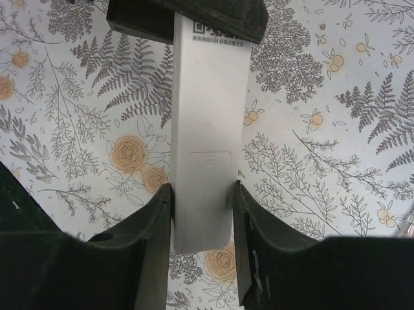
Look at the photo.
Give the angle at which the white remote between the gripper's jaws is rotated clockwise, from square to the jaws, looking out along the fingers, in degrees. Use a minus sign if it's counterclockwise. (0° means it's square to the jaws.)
6

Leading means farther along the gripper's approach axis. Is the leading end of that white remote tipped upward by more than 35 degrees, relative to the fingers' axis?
Yes.

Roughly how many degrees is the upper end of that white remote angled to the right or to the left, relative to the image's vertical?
5 degrees right.

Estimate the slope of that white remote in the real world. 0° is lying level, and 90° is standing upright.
17 degrees.

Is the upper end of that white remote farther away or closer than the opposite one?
Closer.

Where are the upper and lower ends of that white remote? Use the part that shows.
(218, 15) and (197, 254)

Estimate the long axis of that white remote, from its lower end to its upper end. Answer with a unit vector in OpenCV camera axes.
x=0.08, y=-0.96, z=-0.27

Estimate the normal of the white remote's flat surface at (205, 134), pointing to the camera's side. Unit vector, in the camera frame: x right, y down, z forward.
x=0.31, y=0.28, z=-0.91

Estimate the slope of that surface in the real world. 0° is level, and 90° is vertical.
32 degrees.

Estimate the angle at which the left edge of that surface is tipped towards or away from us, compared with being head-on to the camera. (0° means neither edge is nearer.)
18 degrees towards.

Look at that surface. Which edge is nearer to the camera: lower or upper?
Upper.

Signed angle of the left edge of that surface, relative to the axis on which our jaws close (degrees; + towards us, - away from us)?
18

